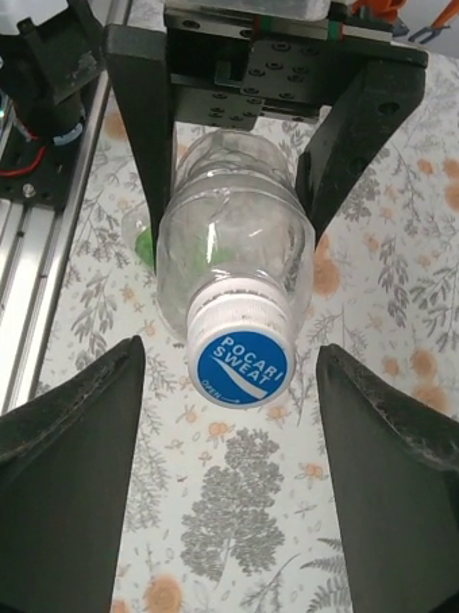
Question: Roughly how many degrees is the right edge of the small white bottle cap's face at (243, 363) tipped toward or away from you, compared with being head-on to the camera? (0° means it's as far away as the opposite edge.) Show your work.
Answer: Normal (right, down, forward): (0.05, 0.51, -0.86)
Result: away from me by 5 deg

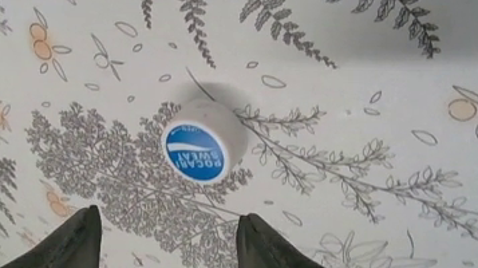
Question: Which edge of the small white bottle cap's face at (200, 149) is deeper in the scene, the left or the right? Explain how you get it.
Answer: Normal (right, down, forward): (-0.38, 0.47, -0.80)
Result: the left edge

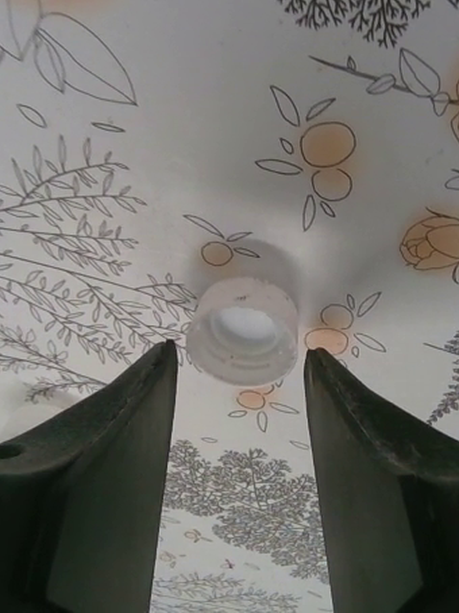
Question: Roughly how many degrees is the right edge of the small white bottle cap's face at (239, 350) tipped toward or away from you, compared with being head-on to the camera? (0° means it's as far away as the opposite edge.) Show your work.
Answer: Normal (right, down, forward): (-0.01, 0.05, -1.00)
Result: 0 deg

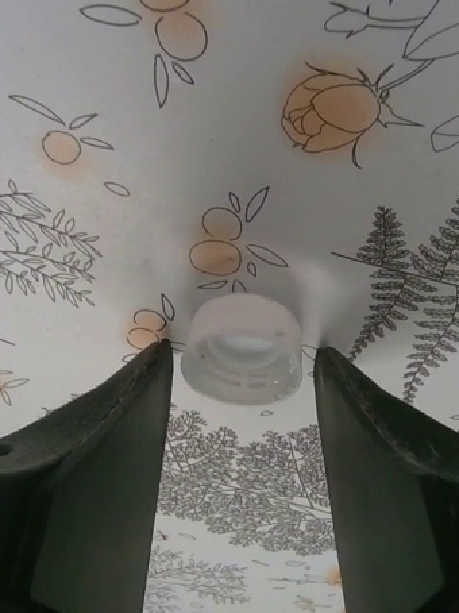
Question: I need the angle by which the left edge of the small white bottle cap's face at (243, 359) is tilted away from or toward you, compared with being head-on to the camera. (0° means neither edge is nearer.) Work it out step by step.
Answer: Normal (right, down, forward): (-0.12, 0.43, -0.90)
Result: away from me by 7 deg

